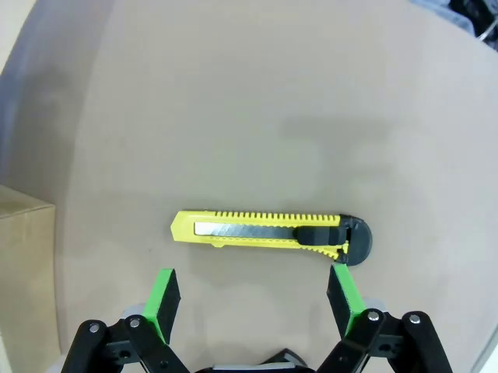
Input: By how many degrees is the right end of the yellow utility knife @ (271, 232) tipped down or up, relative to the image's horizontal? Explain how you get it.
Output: Ends: right (372, 238); left (171, 222)
Result: 4 degrees down.
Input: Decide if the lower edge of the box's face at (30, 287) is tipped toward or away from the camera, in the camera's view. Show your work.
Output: Normal (right, down, forward): (0.97, 0.23, -0.03)
Result: Away.
